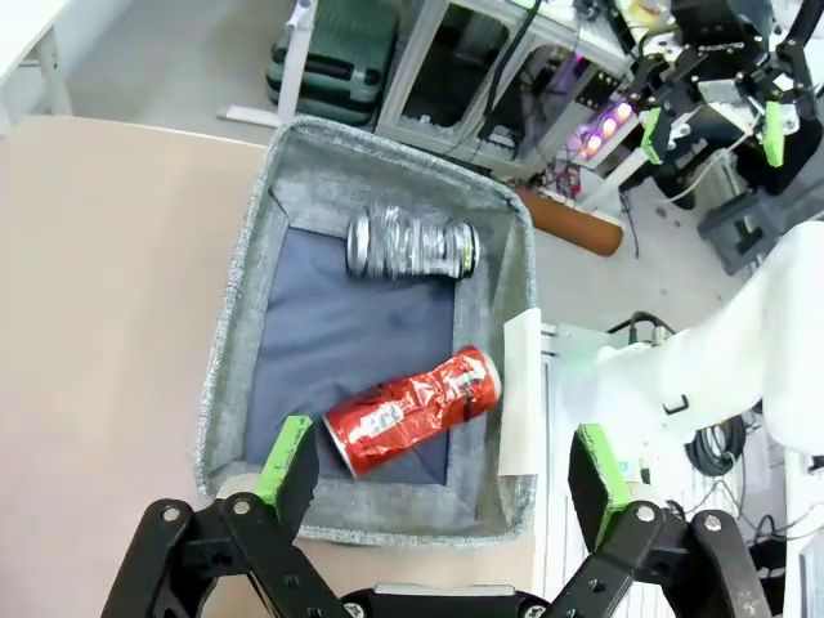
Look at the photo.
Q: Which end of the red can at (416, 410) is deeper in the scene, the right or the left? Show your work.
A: Ends: right (497, 372); left (335, 446)
Axis, left to right (right, down, forward): (0.85, -0.31, 0.42)
Result: the right end
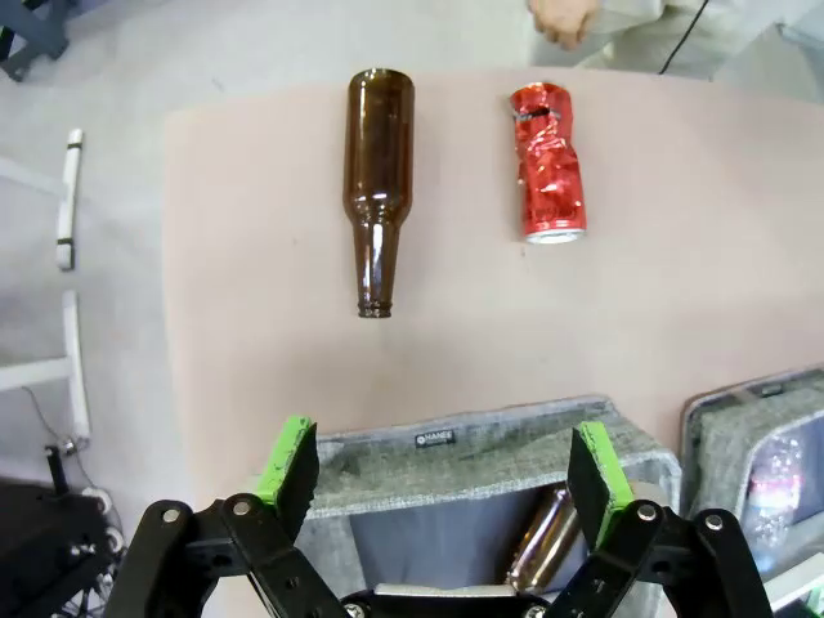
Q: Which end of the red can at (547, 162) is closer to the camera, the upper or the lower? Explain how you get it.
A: Ends: lower (553, 241); upper (538, 82)
Axis, upper to lower (right, down, forward): (-0.01, 0.99, -0.13)
Result: the lower end
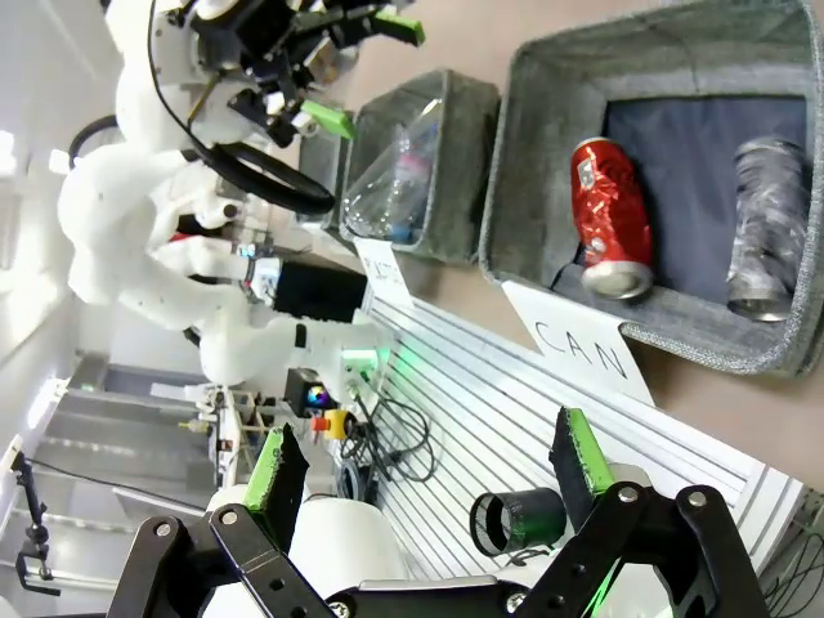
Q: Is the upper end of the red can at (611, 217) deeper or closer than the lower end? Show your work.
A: Ends: upper (598, 137); lower (620, 298)
Axis, lower to upper (right, down, forward): (0.04, -0.96, 0.27)
Result: deeper
